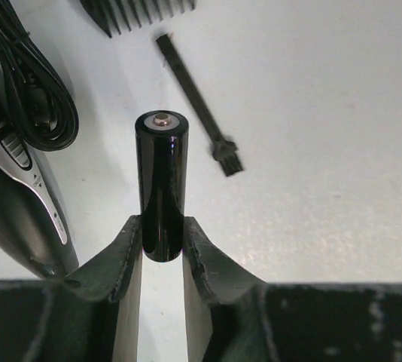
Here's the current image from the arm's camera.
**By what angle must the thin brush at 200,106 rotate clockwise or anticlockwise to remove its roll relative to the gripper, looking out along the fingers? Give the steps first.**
Ends: upper 161,36; lower 236,172
Axis, lower to upper (right, down, forward): (-0.46, -0.74, -0.48)
Fingers: (-0.07, -0.76, 0.64)
Result: turn it clockwise by 32°

